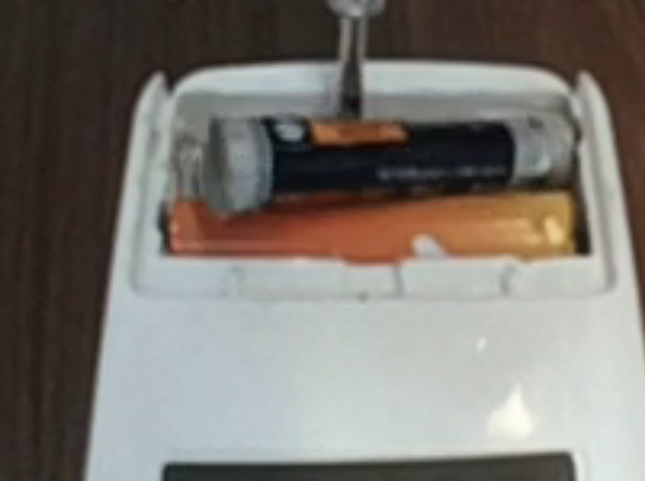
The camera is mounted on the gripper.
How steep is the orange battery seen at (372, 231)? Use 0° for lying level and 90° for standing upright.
13 degrees
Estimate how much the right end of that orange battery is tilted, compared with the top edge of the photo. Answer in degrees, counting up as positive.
2
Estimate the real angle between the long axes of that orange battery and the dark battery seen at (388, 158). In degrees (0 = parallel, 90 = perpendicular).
2 degrees
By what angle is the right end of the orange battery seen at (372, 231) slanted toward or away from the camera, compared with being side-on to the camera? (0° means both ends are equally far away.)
2 degrees away from the camera
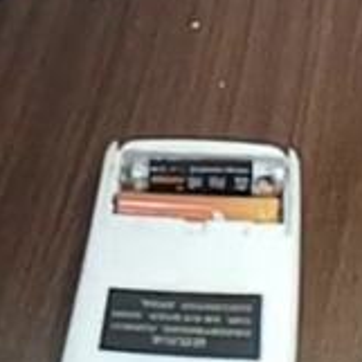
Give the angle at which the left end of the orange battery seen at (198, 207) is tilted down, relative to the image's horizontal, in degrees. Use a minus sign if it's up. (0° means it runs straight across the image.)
-3
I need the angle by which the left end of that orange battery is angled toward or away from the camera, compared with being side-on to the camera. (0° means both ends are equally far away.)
2 degrees away from the camera
